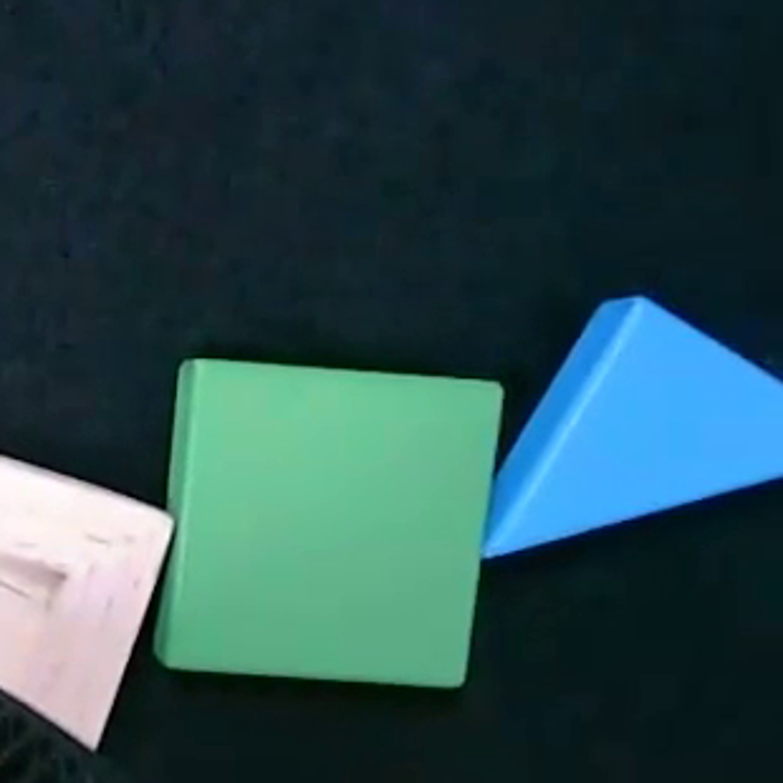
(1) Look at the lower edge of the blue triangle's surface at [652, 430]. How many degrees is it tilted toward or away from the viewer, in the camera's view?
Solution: away by 3 degrees
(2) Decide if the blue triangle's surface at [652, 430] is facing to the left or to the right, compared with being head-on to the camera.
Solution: right
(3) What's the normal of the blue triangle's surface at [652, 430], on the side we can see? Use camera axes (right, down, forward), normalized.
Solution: x=0.37, y=0.01, z=-0.93
